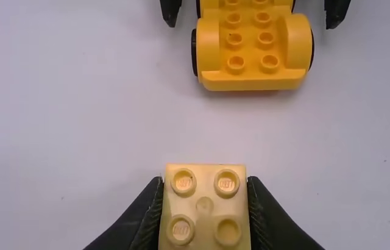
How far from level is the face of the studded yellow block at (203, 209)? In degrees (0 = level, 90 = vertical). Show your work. Normal (right, down, forward): [-0.08, -0.44, -0.89]
Up: [-0.10, -0.44, -0.89]
Result: 1°
